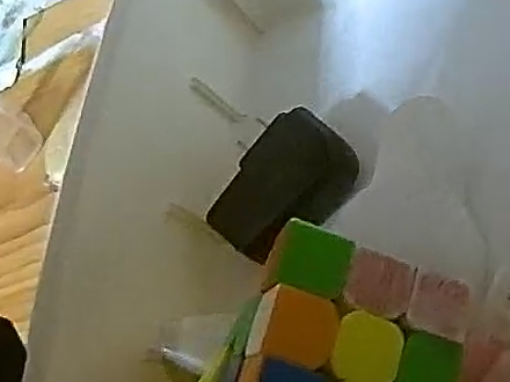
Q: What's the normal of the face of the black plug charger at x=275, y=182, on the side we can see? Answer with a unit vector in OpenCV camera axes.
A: x=-0.48, y=-0.26, z=-0.84
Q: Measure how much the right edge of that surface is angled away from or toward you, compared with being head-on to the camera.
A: toward by 28 deg
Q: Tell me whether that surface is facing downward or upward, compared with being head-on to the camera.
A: up
